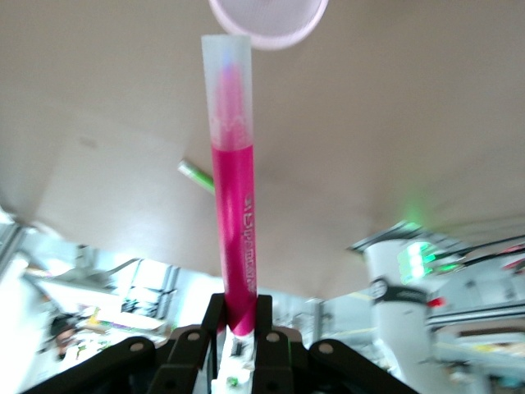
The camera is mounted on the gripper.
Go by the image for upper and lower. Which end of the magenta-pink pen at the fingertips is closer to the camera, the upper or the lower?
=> Upper
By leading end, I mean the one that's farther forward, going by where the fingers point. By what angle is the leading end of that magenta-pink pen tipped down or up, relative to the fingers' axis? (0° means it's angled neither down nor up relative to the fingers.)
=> 70° down
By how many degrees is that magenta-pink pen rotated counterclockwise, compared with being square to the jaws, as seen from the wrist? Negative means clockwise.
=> 0
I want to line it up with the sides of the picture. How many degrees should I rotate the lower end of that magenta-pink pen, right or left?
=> Turn it 3° left
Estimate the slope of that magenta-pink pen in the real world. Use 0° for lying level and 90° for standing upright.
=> 32°
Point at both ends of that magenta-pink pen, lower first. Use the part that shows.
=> [242, 336] and [227, 35]
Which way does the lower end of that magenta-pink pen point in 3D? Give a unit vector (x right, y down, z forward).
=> (0.01, 0.89, 0.45)
